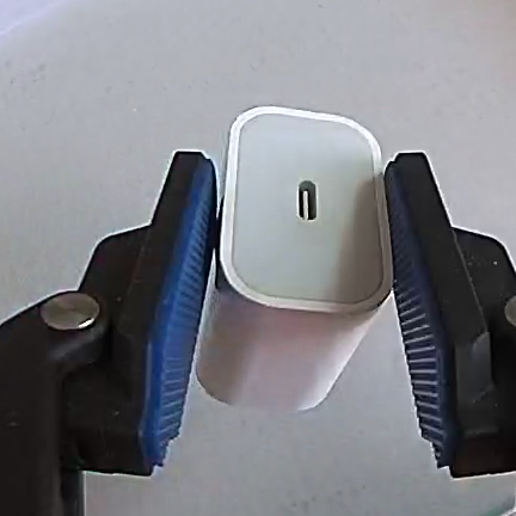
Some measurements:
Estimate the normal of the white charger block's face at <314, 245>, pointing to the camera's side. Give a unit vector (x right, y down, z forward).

(0.07, -0.44, -0.90)

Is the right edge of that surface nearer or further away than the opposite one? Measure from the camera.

further away

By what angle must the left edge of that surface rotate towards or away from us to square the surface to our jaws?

turn it 6° away from us

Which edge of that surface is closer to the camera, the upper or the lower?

lower

